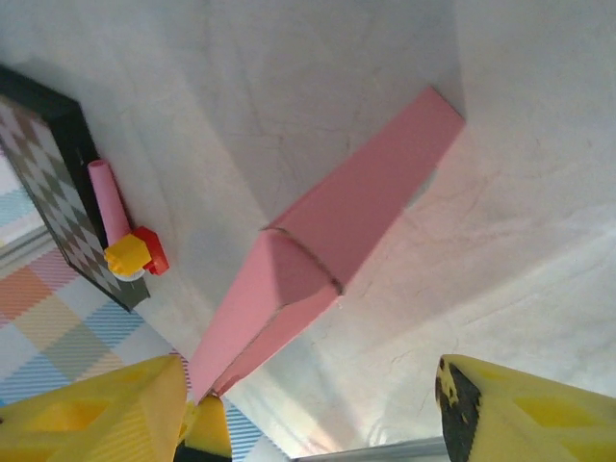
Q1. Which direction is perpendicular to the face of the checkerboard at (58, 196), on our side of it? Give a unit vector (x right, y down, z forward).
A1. (-0.55, 0.55, -0.63)

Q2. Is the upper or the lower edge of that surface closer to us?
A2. Upper.

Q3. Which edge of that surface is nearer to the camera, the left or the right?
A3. Right.

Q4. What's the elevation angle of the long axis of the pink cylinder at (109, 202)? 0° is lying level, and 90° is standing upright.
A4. 6 degrees.

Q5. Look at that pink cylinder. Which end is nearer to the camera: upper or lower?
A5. Upper.

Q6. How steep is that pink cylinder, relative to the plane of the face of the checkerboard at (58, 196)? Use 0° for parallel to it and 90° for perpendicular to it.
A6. 6 degrees.

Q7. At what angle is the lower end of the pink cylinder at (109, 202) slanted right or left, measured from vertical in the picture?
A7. 17 degrees right.

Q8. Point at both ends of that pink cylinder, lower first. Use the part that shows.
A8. (121, 242) and (96, 160)

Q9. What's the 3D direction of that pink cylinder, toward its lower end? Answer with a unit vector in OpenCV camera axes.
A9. (-0.02, 0.83, 0.56)

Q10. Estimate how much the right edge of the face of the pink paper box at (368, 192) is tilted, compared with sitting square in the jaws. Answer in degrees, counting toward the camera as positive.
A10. -24

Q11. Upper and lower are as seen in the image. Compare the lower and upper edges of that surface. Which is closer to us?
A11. Lower.

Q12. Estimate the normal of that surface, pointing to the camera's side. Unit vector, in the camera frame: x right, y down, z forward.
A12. (0.40, -0.47, -0.79)

